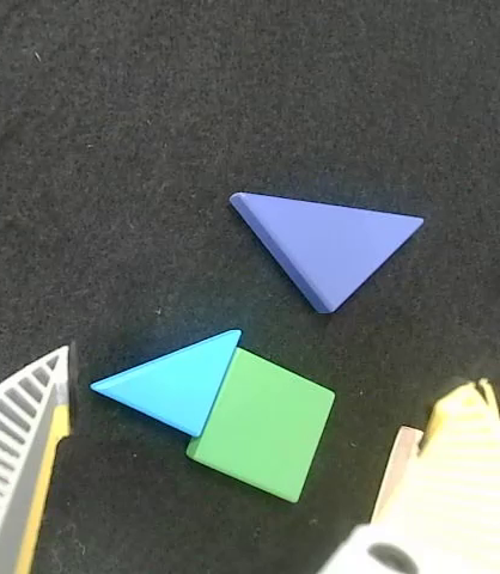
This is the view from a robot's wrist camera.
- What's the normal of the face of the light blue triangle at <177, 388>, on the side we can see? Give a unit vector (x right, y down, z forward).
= [0.43, -0.08, -0.90]
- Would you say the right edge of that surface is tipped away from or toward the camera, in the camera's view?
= Away from the camera
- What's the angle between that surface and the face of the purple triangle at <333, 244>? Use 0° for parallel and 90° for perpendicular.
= 0 deg
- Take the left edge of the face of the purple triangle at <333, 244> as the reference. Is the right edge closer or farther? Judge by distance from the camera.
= Farther
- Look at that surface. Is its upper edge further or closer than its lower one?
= Further
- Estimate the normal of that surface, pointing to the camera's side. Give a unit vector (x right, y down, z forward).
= [0.42, -0.09, -0.90]
